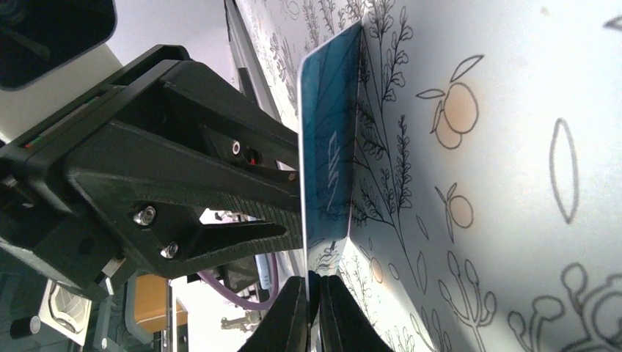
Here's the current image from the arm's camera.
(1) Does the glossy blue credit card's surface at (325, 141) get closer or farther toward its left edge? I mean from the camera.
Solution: closer
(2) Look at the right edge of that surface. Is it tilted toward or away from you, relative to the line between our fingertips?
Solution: away
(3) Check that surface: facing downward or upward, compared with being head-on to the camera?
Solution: down
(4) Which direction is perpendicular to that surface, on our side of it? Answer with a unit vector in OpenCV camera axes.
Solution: x=0.87, y=0.25, z=-0.42
